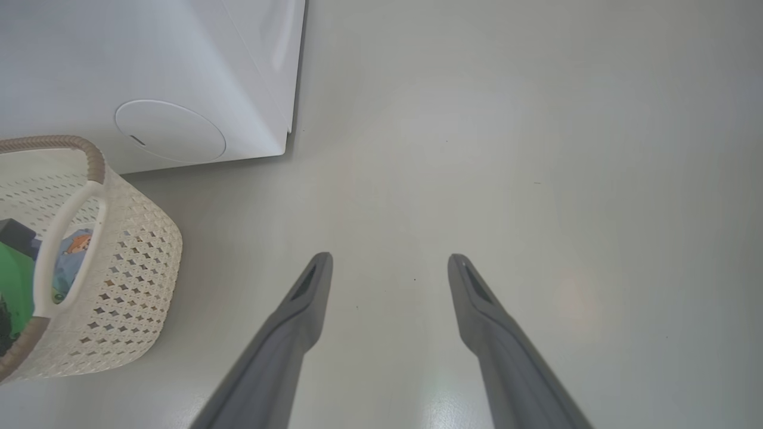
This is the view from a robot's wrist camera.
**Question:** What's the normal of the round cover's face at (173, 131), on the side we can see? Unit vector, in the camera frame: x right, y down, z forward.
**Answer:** (0.05, 0.91, -0.42)

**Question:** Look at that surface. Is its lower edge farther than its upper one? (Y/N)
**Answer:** Y

